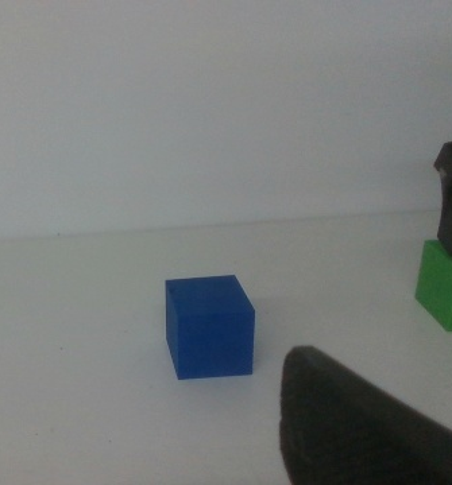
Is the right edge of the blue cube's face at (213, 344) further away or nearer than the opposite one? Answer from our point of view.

further away

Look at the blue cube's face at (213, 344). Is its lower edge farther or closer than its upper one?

farther

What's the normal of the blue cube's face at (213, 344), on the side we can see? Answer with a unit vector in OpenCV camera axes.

[0.23, 0.42, -0.88]

